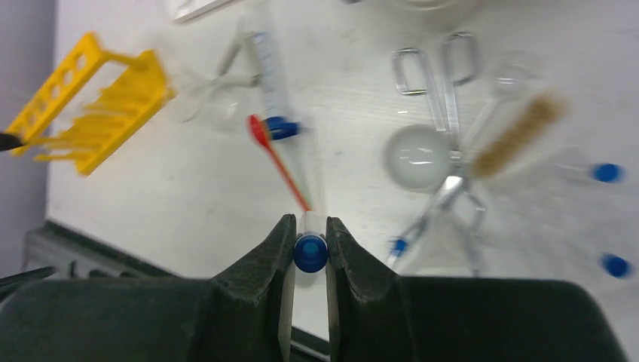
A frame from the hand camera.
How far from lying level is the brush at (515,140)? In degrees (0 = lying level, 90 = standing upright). 8 degrees.
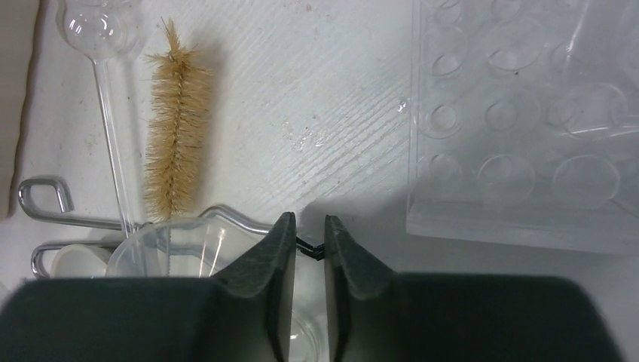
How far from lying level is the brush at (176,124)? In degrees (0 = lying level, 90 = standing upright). 3 degrees.
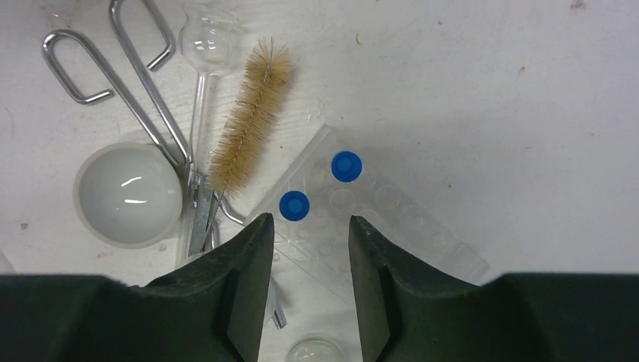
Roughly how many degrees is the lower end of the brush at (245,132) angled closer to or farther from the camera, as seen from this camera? Closer by 4 degrees.
